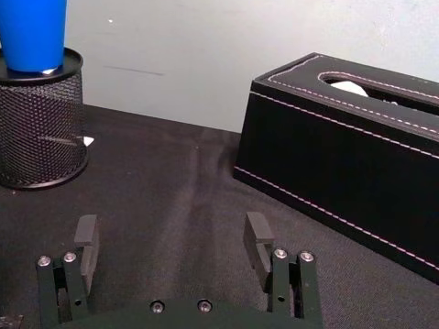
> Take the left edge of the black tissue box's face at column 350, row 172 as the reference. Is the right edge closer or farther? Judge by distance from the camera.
Closer
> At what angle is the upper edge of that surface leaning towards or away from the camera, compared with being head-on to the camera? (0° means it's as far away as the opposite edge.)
Towards by 27°
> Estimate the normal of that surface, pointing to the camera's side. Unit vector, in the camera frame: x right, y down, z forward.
x=-0.55, y=0.42, z=-0.73
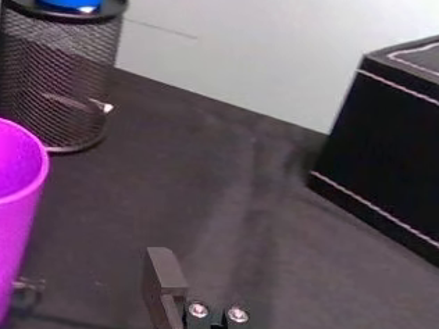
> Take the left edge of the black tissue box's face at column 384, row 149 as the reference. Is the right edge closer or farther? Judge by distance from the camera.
Closer
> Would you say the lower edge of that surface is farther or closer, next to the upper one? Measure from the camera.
Farther
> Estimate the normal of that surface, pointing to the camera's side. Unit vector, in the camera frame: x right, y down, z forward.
x=-0.63, y=0.28, z=-0.72
